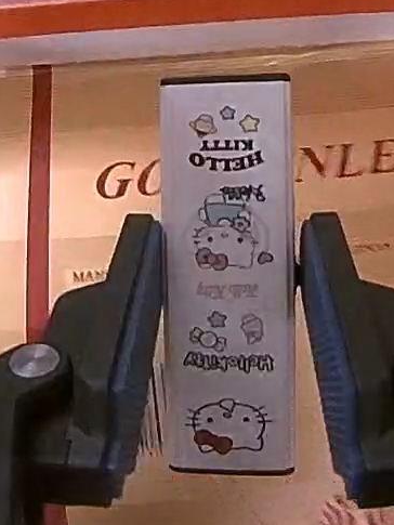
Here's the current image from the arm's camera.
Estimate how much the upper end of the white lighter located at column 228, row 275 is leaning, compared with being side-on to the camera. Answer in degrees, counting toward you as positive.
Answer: -1
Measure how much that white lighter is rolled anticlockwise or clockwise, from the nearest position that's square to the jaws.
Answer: 1 degree anticlockwise.
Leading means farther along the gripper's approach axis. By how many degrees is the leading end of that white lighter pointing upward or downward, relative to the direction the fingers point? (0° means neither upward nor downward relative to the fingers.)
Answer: 55 degrees up.
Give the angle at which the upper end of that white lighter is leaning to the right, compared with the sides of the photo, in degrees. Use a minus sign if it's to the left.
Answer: -1
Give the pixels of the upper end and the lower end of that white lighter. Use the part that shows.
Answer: column 226, row 72 and column 230, row 476
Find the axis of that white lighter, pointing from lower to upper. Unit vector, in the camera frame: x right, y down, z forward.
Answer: (0.00, -1.00, 0.04)
